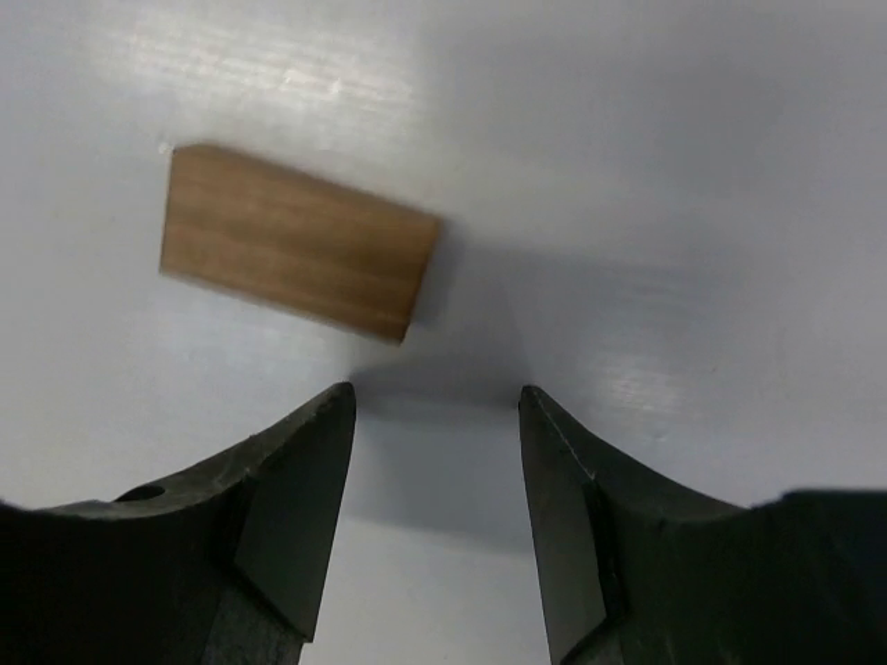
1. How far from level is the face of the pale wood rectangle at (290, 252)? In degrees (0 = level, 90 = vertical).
0°.
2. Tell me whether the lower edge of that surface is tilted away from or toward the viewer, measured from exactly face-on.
Away from the viewer.
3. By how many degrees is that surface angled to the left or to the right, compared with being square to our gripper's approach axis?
2° to the left.
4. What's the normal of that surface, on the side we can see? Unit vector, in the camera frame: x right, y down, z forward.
x=-0.05, y=0.39, z=-0.92
